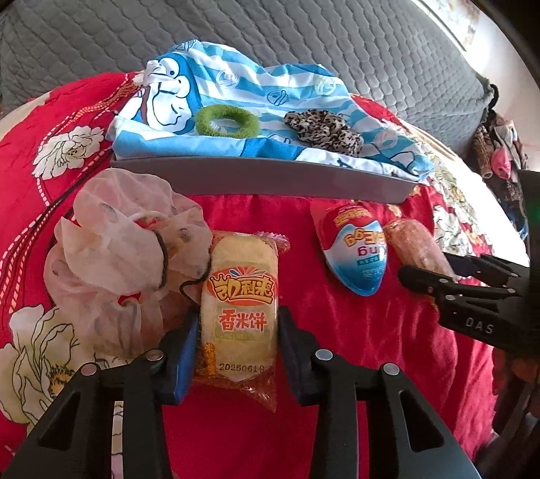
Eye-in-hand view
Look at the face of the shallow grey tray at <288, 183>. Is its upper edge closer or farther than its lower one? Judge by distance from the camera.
Closer.

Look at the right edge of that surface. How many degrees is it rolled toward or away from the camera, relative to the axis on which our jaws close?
Away from the camera by 8 degrees.

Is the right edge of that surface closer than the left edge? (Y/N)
N

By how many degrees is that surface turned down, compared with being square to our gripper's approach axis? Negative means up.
42

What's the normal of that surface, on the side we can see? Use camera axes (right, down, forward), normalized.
[0.20, 0.80, -0.56]

